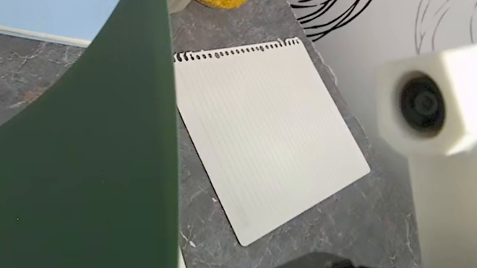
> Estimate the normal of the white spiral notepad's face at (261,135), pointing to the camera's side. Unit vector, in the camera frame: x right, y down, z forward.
x=0.64, y=-0.42, z=-0.64
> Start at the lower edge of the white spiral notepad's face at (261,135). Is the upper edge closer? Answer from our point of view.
no
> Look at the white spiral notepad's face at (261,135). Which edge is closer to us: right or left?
the left edge
